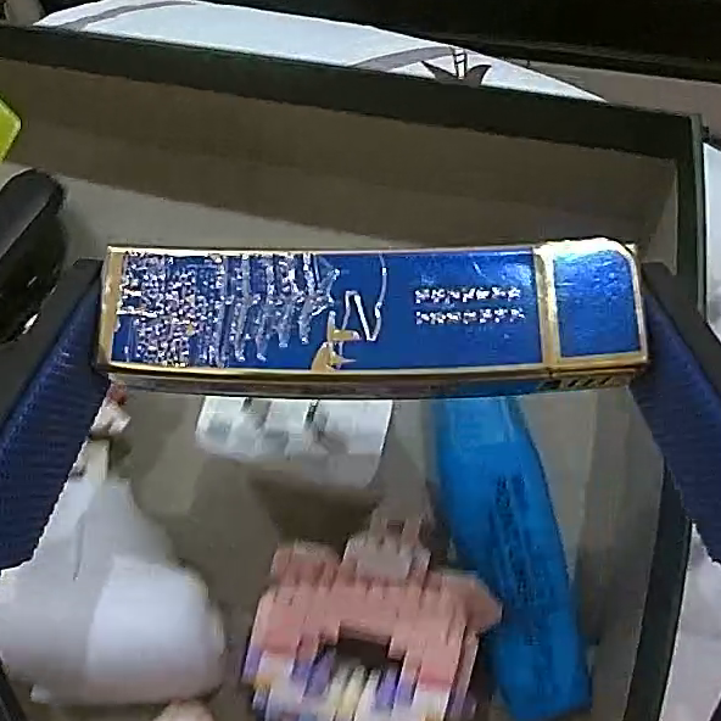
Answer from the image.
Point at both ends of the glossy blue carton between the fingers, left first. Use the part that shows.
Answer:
(98, 319) and (649, 310)
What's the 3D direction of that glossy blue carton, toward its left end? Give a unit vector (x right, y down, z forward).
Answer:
[-1.00, 0.01, 0.04]
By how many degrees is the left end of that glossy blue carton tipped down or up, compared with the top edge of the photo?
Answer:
down by 1 deg
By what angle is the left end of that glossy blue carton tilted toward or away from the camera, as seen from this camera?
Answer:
away from the camera by 1 deg
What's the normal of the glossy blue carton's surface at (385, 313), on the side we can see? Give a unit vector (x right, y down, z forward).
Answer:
[-0.04, -0.22, -0.97]
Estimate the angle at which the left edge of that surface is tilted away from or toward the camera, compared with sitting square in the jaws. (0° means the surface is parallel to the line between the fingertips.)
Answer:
away from the camera by 2 deg
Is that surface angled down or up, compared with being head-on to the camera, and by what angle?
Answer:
up by 16 deg
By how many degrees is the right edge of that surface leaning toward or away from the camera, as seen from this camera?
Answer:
toward the camera by 1 deg
